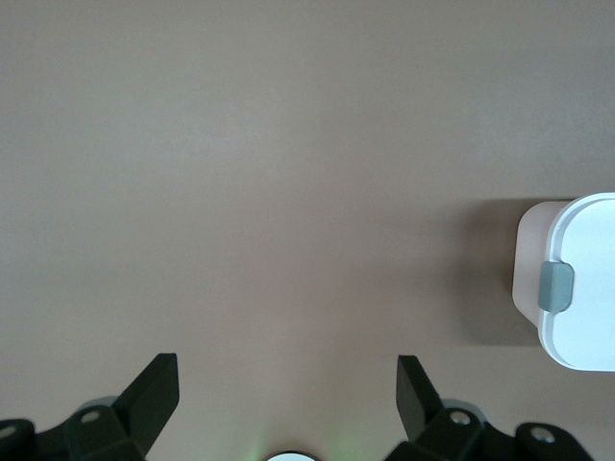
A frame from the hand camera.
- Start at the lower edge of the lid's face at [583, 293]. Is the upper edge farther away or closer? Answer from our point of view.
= Closer
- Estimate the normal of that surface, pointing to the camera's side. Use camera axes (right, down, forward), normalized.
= [-0.02, 0.15, -0.99]
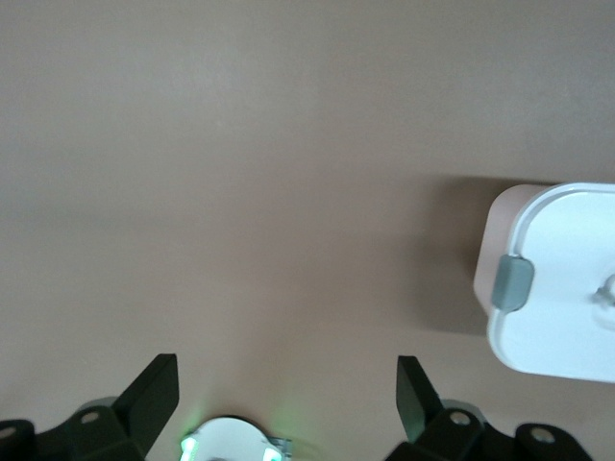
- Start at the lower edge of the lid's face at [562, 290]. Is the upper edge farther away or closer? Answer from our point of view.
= Closer
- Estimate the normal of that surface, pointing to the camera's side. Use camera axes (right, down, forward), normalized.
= [-0.05, 0.28, -0.96]
